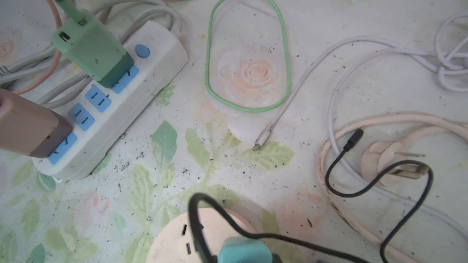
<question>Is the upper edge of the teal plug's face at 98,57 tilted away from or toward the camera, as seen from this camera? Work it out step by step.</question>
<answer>Normal (right, down, forward): (0.75, 0.52, -0.41)
Result: toward</answer>
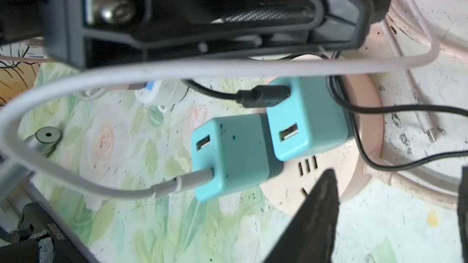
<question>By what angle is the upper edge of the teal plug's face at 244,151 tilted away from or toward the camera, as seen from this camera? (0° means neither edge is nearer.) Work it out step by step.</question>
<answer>Normal (right, down, forward): (0.51, -0.25, -0.83)
Result: away by 15 deg</answer>
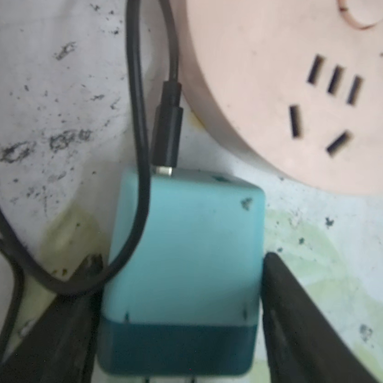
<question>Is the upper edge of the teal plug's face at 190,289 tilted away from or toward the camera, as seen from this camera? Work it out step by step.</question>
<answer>Normal (right, down, forward): (0.14, 0.15, -0.98)
Result: toward</answer>
